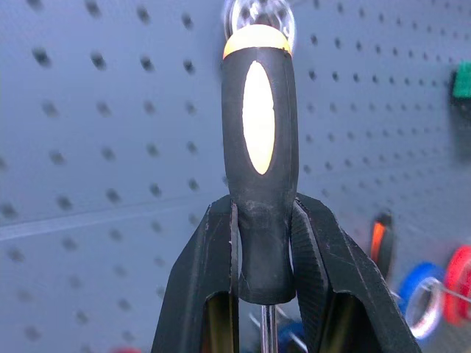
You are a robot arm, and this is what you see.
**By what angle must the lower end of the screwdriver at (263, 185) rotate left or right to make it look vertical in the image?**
Turn it 3 degrees left

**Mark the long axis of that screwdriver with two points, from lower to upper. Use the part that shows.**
(270, 352) and (255, 24)

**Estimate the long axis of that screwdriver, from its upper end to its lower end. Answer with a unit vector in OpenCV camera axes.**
[0.04, 1.00, -0.02]

